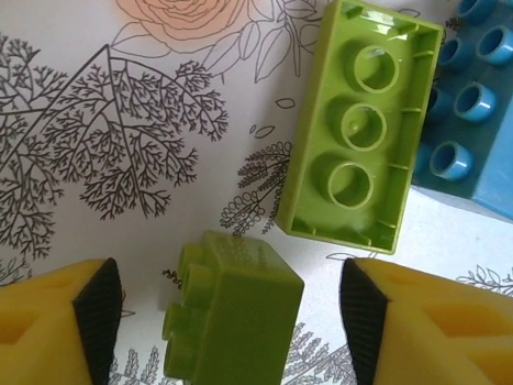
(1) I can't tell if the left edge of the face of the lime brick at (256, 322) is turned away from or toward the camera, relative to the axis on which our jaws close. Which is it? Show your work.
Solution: Normal (right, down, forward): [0.22, 0.21, -0.95]
Line between the fingertips: [1.00, -0.02, 0.06]
Result: toward
